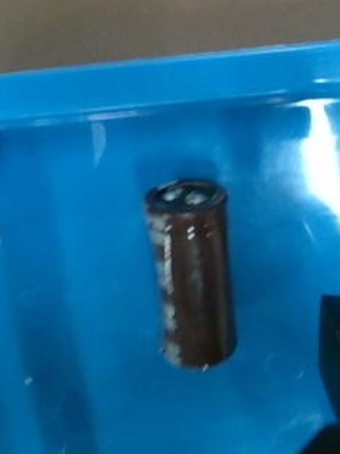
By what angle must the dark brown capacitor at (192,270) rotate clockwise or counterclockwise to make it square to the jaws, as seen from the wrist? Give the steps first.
Ends: lower (200,367); upper (186,180)
Axis, upper to lower (right, down, forward): [0.08, 0.90, 0.43]
Fingers: [0.04, -0.28, 0.96]
Result: Turn it clockwise by 3 degrees.
